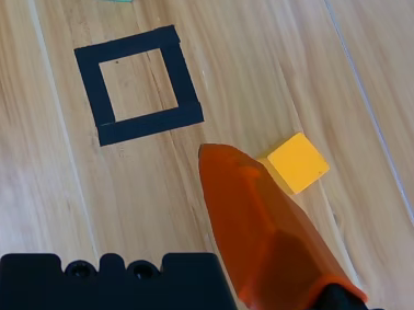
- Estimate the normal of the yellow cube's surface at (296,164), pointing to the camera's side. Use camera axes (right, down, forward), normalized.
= [0.24, -0.14, -0.96]
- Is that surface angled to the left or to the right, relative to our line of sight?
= right
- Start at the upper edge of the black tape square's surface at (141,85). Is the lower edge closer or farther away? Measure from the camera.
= closer
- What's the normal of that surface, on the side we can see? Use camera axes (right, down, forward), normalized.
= [0.26, -0.14, -0.95]
